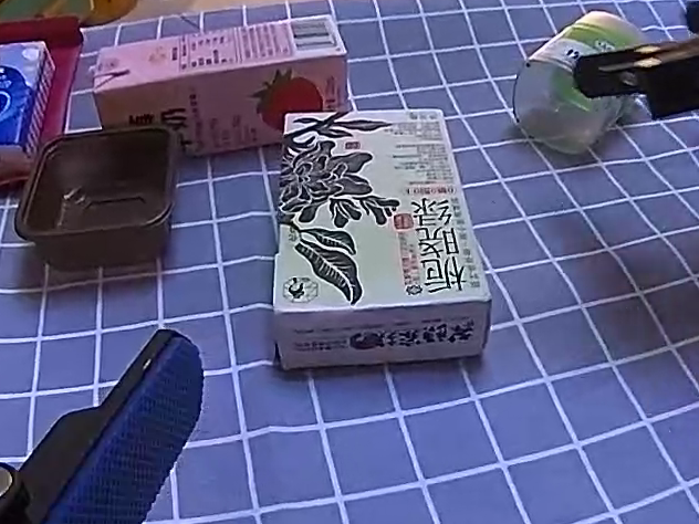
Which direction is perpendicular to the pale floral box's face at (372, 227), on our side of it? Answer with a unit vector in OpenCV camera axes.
x=-0.06, y=-0.69, z=-0.72

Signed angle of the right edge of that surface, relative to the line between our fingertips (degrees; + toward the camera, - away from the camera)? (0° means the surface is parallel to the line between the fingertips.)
-2

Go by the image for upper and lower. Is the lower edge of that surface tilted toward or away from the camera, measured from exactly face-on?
Toward the camera

